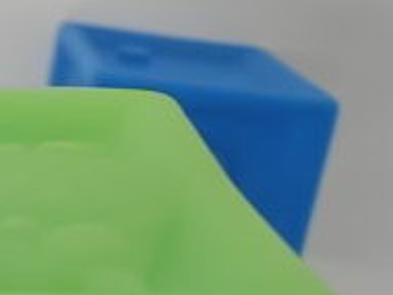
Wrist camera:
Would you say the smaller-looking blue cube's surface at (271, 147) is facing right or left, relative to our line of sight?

Right.

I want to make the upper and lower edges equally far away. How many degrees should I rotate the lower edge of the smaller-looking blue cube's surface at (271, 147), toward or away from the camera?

Turn it toward the camera by 20 degrees.

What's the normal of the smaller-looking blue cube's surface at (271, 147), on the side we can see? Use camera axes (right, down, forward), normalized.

(0.15, 0.34, -0.93)

